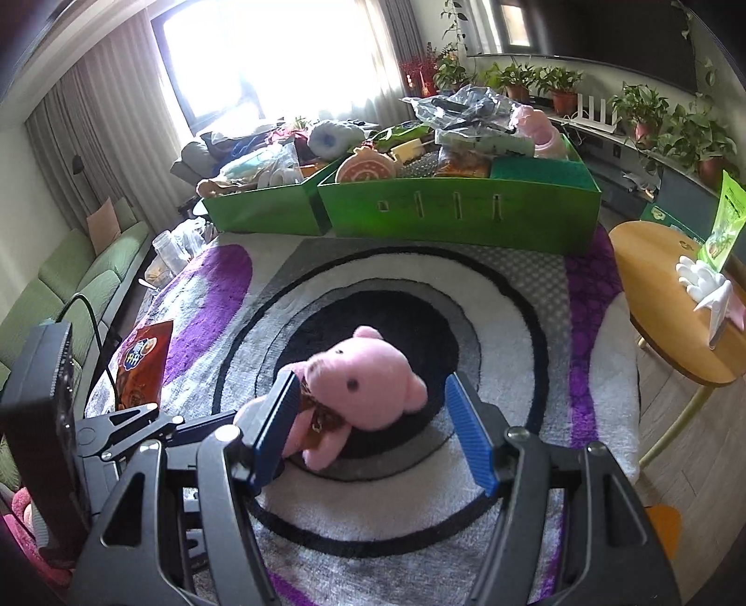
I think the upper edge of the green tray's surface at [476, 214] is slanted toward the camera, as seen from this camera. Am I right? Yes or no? yes
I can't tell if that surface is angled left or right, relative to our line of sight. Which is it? left
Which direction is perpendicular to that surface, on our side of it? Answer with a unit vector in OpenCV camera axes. (-0.40, 0.71, -0.58)
